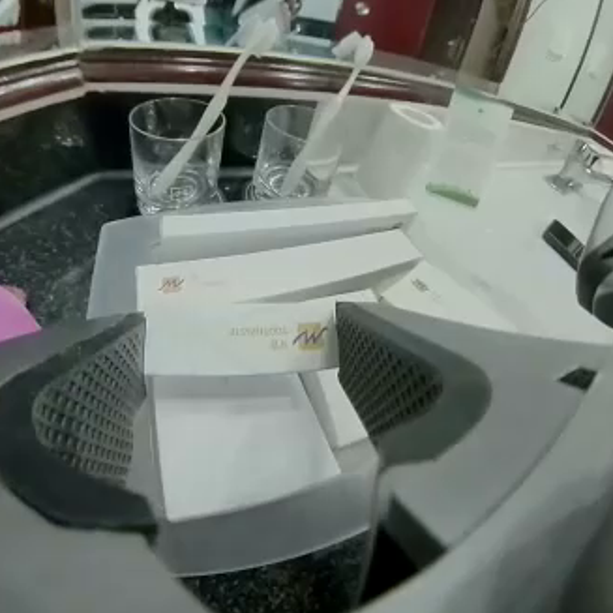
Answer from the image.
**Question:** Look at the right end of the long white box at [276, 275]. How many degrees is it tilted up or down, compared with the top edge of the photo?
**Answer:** up by 7°

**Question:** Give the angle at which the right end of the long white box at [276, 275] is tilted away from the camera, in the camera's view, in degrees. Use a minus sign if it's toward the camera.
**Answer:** 27

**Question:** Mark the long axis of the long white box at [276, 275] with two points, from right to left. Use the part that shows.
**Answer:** [418, 252] and [136, 284]

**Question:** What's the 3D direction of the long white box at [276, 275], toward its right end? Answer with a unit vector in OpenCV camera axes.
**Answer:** [0.88, -0.16, 0.44]

